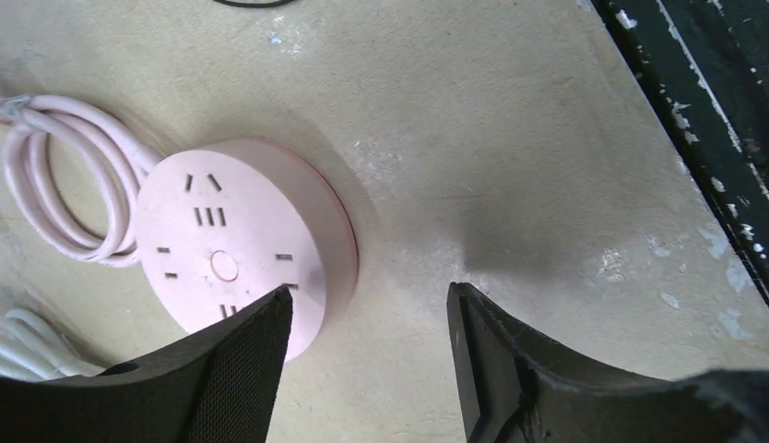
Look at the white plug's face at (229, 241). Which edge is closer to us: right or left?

The right edge

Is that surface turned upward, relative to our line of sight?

No

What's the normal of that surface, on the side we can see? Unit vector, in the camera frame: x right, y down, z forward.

[-0.36, 0.32, -0.88]

